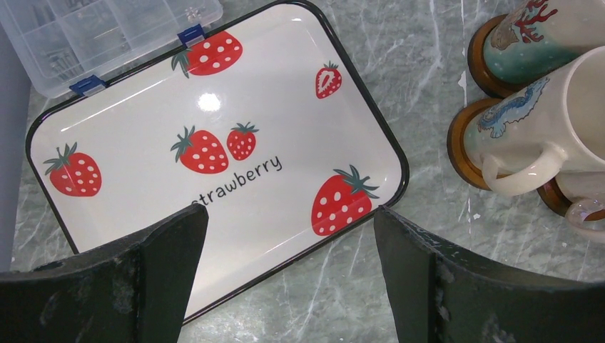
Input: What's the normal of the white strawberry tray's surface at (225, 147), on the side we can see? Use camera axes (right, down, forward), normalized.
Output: [0.06, -0.10, -0.99]
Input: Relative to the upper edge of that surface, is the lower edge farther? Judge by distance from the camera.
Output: No.
